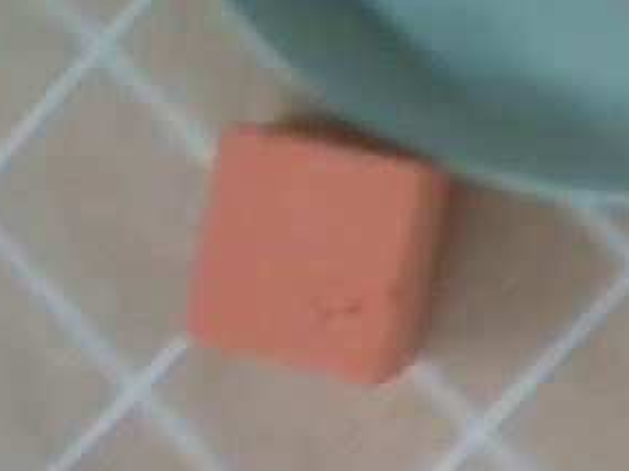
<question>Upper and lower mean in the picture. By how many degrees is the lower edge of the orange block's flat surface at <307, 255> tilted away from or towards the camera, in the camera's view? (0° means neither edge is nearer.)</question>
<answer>6 deg away</answer>
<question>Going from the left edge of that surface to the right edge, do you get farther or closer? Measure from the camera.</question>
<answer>closer</answer>
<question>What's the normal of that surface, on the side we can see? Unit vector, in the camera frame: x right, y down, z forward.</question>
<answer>(-0.21, 0.10, -0.97)</answer>
